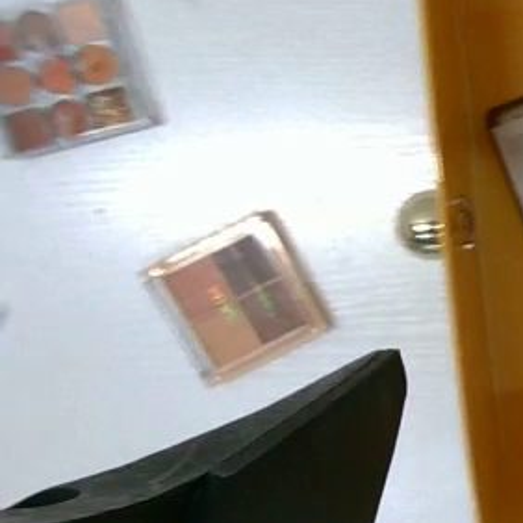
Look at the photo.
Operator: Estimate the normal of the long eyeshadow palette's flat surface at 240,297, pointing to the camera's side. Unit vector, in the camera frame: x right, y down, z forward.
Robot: [-0.38, 0.12, -0.92]
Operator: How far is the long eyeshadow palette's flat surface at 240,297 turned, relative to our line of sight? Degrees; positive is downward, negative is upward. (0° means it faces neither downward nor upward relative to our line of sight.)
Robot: 10
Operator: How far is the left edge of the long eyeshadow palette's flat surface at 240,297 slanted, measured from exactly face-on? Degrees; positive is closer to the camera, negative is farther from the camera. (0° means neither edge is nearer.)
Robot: -24
